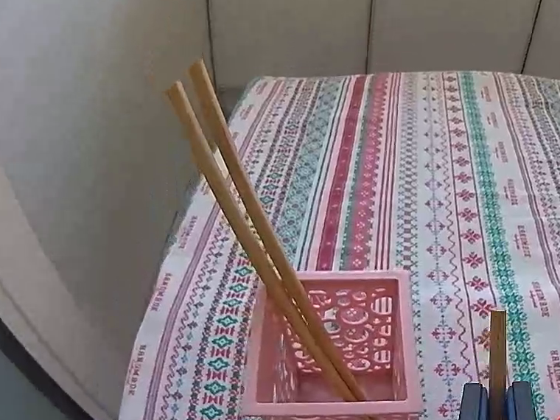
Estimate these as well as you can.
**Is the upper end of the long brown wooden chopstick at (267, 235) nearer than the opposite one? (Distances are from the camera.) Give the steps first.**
Ends: upper (194, 62); lower (361, 401)
Axis, lower to upper (right, down, forward): (-0.44, -0.88, -0.14)
Result: Yes.

